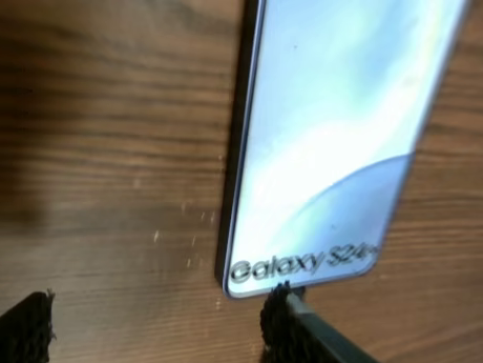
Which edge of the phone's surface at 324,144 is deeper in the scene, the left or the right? right
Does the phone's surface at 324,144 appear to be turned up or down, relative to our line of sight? down
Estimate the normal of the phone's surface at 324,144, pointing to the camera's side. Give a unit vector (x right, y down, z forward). [0.48, 0.36, -0.80]
